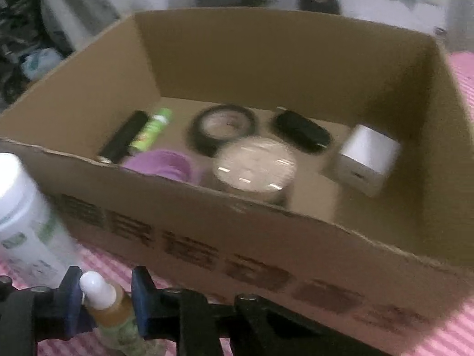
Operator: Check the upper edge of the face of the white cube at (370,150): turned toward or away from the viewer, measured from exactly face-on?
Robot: Away
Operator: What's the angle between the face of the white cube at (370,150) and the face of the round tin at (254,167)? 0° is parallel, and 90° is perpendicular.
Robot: 8°
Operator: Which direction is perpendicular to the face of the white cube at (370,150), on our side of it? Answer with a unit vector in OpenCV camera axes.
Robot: x=-0.06, y=-0.70, z=-0.72
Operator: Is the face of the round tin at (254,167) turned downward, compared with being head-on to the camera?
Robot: No
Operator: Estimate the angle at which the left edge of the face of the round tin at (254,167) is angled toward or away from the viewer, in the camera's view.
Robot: Away by 6°
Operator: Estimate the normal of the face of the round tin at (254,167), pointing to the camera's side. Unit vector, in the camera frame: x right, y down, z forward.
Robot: x=-0.11, y=-0.60, z=-0.79
